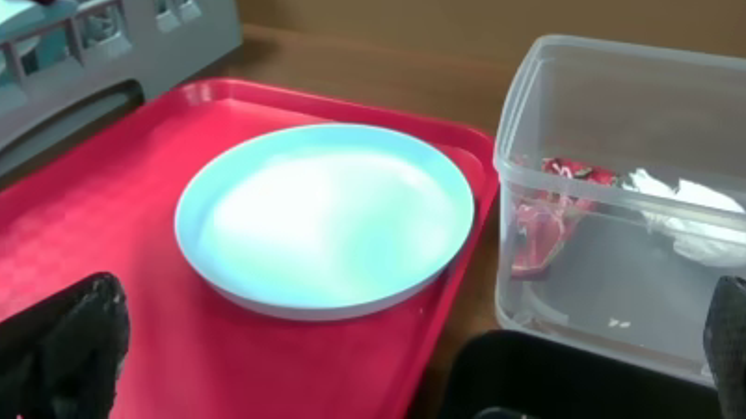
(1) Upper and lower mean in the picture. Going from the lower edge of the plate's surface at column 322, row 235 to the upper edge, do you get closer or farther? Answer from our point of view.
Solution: Farther
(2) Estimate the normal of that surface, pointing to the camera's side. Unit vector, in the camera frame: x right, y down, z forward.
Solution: x=-0.01, y=-0.78, z=-0.63
